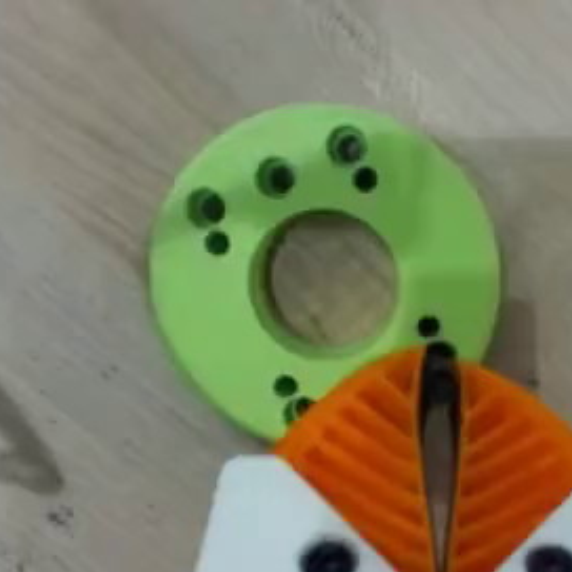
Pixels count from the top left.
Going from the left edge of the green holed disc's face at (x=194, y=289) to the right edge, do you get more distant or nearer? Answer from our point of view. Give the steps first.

Normal (right, down, forward): (-0.17, 0.09, -0.98)
Result: nearer

